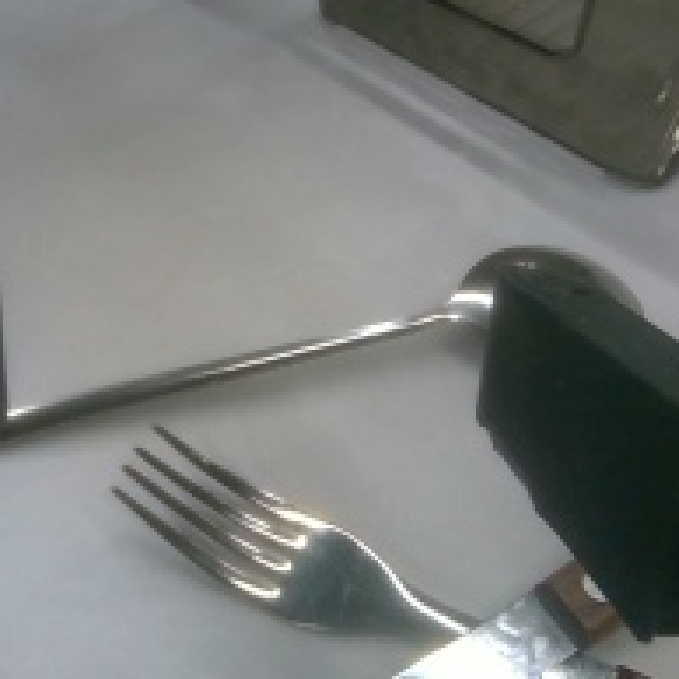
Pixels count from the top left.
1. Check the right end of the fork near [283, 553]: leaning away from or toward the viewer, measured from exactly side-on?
toward the viewer
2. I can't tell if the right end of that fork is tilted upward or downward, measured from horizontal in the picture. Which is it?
downward
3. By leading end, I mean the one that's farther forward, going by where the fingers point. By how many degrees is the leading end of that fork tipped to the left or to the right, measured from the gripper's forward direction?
to the left by 58 degrees
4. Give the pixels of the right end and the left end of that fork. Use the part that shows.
[464, 649] and [123, 469]
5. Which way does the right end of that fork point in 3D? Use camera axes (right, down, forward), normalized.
x=0.91, y=0.34, z=-0.24
